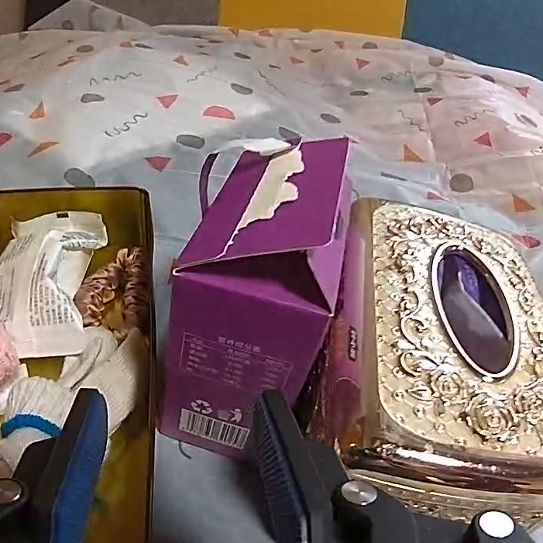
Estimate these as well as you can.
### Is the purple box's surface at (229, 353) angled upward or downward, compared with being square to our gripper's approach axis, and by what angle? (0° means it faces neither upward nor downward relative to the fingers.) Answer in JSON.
{"direction": "down", "degrees": 25}

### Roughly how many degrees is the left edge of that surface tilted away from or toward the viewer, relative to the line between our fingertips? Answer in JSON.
{"direction": "away", "degrees": 17}

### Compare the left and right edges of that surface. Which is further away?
Left

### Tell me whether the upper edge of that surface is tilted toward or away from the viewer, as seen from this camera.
Toward

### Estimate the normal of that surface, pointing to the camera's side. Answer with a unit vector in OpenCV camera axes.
(-0.14, 0.60, -0.78)

